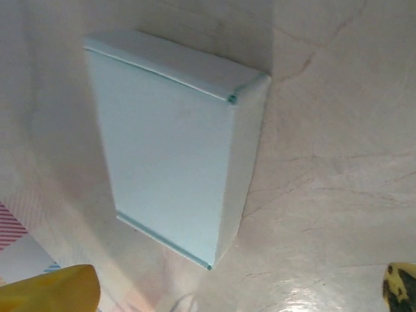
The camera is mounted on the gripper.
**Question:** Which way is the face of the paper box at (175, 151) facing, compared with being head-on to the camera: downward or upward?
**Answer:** down

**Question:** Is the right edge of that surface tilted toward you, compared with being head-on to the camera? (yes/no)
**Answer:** yes

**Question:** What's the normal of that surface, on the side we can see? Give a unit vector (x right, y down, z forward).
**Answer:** (-0.54, 0.47, -0.70)

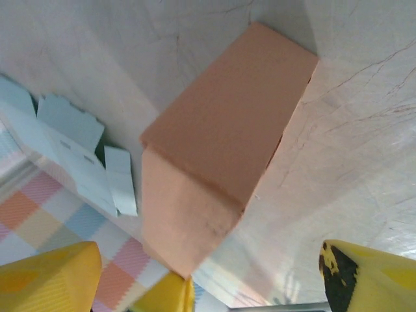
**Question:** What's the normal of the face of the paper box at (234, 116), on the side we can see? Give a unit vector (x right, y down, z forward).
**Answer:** (0.18, -0.52, -0.84)

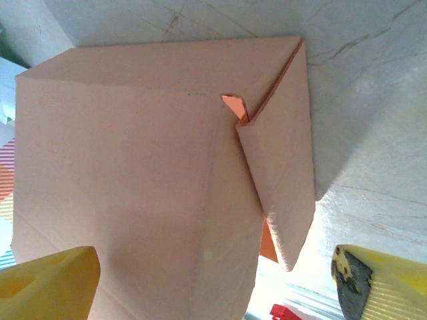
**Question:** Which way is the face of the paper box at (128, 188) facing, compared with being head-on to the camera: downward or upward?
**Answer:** down

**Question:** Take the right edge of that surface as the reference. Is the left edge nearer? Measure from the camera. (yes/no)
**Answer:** no

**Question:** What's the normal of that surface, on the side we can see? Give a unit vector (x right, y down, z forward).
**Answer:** (-0.59, 0.07, -0.80)

